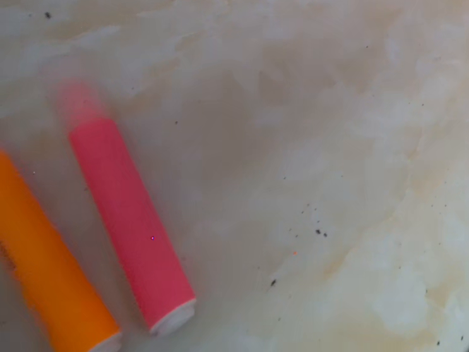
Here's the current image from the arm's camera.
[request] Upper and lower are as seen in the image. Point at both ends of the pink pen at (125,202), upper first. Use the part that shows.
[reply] (77,75) and (174,330)
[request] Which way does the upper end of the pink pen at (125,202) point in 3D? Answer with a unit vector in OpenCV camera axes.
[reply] x=-0.43, y=-0.85, z=0.32
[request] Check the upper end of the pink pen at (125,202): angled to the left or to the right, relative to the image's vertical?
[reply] Left
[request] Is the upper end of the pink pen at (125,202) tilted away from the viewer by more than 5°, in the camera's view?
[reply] Yes
